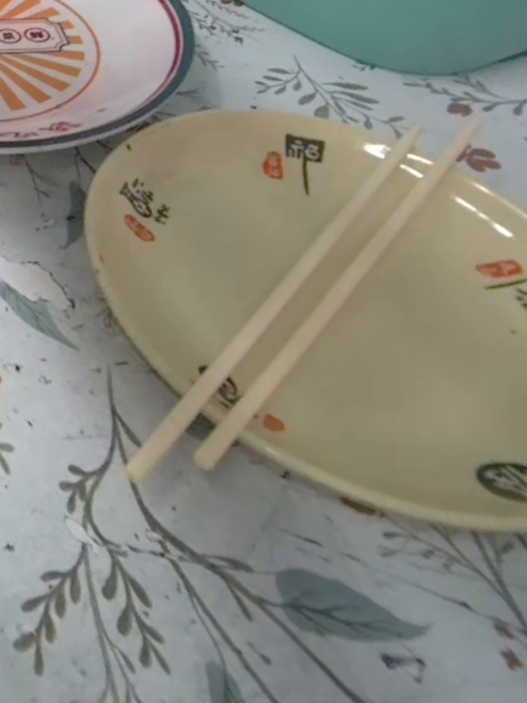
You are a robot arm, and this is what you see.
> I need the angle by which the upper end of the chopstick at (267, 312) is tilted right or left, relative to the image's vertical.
right by 40 deg
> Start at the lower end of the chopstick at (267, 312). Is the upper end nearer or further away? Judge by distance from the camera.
further away
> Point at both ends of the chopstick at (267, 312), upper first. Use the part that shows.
(420, 128) and (129, 479)
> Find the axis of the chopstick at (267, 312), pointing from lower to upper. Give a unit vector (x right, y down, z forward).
[0.42, -0.55, 0.72]
